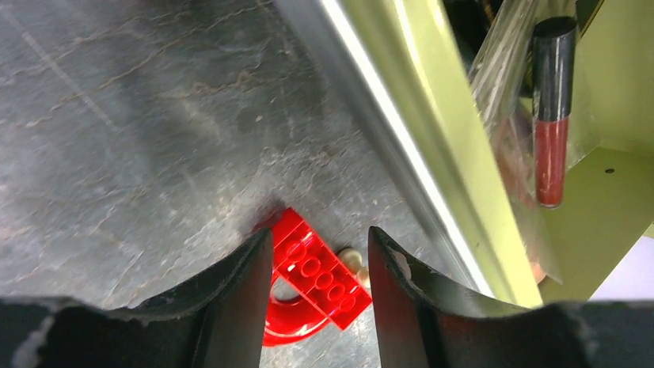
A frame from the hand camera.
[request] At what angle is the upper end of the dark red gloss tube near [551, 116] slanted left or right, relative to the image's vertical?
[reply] 2 deg right
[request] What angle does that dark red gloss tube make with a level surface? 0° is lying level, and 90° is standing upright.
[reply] 7 deg
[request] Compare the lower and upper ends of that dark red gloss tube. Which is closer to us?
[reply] Upper
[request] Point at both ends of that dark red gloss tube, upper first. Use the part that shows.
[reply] [554, 17] and [549, 207]
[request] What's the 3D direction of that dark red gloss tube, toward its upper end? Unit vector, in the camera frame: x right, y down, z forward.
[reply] [-0.42, -0.63, -0.66]
